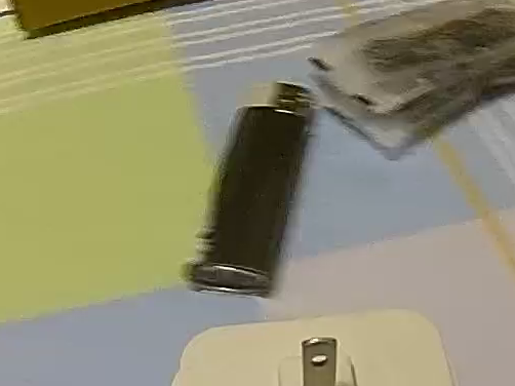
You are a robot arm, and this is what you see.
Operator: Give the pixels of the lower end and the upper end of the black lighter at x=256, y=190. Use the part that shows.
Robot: x=230, y=299 and x=284, y=81
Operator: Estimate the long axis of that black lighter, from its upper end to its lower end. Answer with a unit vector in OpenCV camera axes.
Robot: (-0.17, 0.71, -0.68)
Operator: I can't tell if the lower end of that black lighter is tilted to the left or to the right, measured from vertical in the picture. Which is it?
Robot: left
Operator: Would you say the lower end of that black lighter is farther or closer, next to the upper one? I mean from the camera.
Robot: closer
